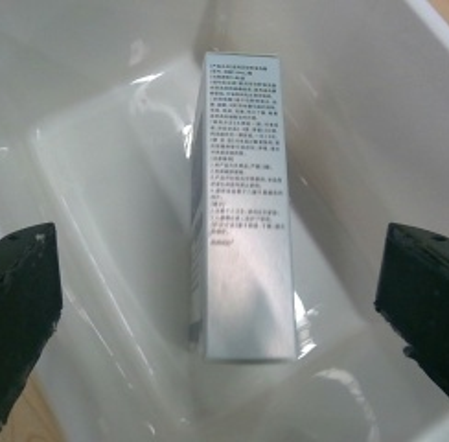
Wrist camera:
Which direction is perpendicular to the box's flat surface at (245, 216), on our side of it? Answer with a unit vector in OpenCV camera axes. (0.11, -0.26, -0.96)
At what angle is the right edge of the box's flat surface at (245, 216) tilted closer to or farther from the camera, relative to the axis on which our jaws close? Farther from the camera by 1 deg
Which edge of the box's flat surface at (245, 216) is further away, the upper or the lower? The upper edge
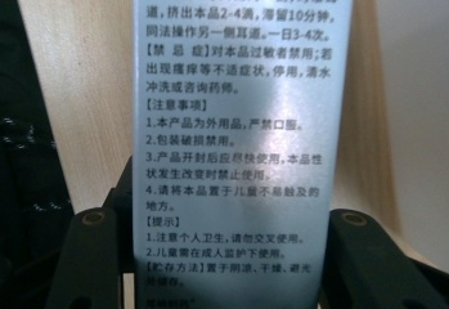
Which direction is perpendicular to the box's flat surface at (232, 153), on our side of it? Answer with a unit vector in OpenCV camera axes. (0.15, 0.15, -0.98)
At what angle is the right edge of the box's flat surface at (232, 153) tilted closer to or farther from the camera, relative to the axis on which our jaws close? 0 deg
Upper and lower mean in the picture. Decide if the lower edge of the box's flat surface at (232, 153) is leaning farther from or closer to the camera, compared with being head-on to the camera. Farther from the camera
